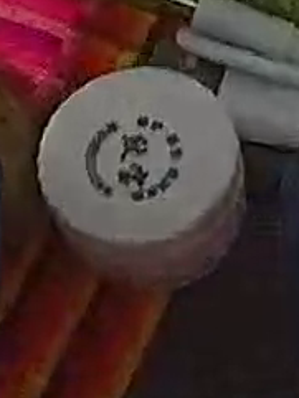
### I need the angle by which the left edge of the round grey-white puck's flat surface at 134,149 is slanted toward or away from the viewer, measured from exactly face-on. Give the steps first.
Normal (right, down, forward): x=-0.15, y=-0.40, z=-0.90
Result: 10° away.

